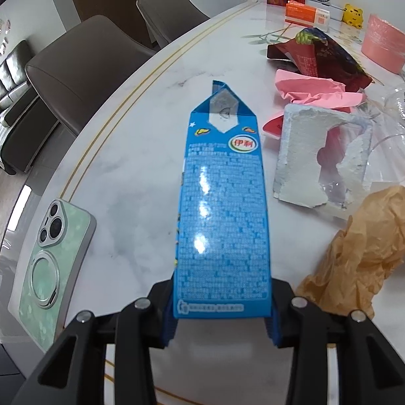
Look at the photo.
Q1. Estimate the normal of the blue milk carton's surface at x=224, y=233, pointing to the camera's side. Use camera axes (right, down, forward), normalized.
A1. [-0.04, -0.36, -0.93]

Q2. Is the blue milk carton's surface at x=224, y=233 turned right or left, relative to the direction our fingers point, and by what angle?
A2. 2° right

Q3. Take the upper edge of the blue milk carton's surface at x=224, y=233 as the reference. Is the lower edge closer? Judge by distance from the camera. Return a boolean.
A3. True

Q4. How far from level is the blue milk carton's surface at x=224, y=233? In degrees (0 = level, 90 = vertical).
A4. 7°

